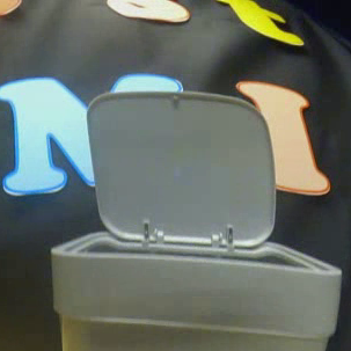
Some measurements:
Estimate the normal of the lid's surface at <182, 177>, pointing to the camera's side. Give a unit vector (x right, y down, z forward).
(0.10, -0.03, -0.99)

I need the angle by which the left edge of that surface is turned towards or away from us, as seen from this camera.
7° towards.

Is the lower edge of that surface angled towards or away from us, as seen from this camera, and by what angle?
1° towards.

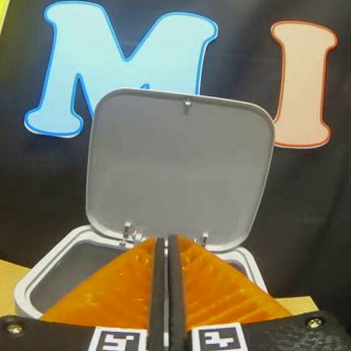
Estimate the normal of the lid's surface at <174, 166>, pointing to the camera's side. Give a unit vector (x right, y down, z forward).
(0.01, 0.37, -0.93)

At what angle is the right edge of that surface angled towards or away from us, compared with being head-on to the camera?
1° away.

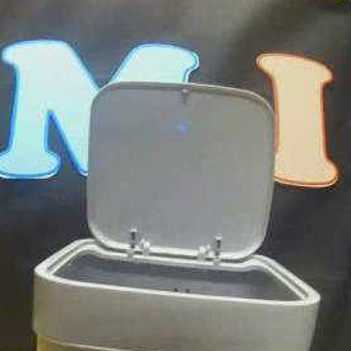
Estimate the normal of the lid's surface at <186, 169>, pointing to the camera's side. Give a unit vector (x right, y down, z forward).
(0.10, 0.05, -0.99)

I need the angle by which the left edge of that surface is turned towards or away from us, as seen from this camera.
7° towards.

